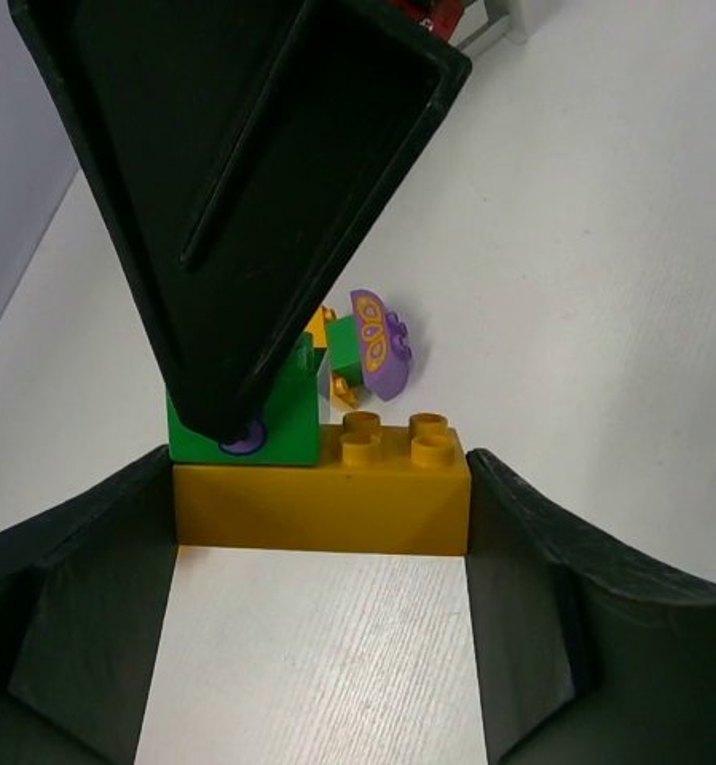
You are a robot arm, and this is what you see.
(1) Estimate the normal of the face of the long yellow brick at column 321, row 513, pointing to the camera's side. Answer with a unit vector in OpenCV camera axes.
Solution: (-0.04, 0.34, -0.94)
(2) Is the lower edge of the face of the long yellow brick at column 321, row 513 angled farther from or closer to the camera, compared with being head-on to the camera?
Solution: Farther from the camera
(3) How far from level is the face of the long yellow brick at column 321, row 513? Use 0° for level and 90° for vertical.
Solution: 44 degrees
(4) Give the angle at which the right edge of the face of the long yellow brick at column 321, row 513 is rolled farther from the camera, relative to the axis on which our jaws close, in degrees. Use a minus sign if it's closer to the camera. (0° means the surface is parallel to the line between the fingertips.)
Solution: -4
